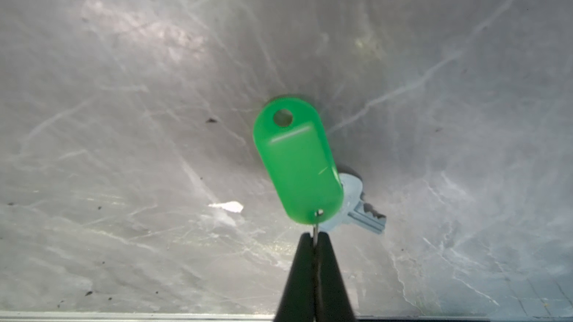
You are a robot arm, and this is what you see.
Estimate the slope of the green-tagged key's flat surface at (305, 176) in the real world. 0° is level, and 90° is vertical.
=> 10°
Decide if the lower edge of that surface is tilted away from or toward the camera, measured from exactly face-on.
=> Away
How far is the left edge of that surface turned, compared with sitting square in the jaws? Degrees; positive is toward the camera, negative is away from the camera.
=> 7
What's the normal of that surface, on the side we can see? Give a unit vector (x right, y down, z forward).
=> (0.04, 0.62, -0.78)
